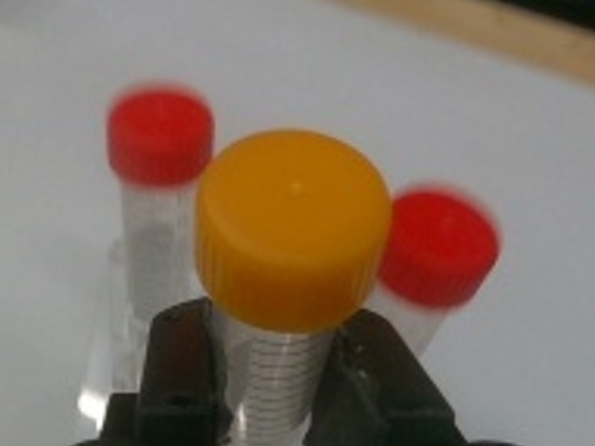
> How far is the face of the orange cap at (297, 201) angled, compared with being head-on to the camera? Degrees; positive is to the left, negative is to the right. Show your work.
Normal (right, down, forward): [0.08, -0.63, -0.77]
Result: -6
